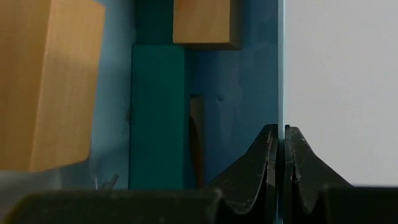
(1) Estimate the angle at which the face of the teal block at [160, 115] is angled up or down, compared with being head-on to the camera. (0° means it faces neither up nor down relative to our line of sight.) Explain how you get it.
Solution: Normal (right, down, forward): (-0.33, 0.04, -0.94)
Result: 3° down
